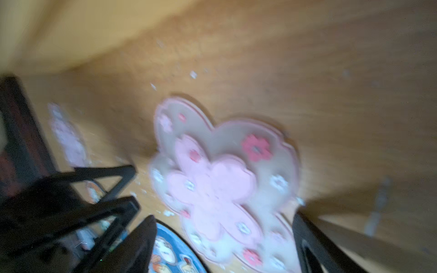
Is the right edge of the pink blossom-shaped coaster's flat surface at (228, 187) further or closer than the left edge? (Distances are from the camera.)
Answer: closer
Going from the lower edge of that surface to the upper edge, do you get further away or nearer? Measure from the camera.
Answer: nearer
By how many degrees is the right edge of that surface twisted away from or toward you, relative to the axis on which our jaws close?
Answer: 31° toward
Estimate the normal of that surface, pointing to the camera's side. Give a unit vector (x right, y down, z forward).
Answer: x=-0.52, y=0.31, z=-0.80
